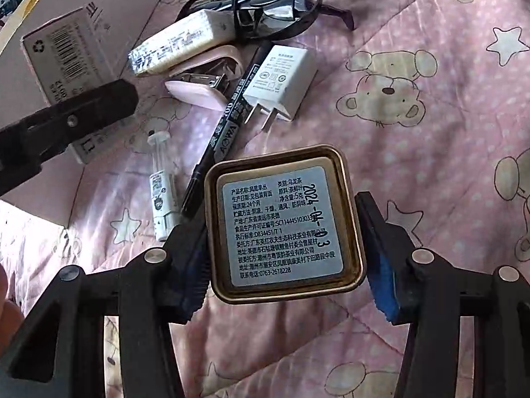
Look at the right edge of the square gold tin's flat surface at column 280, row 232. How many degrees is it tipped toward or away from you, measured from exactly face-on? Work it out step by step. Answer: Normal (right, down, forward): (-0.23, -0.22, -0.95)
Result: 11 deg toward.
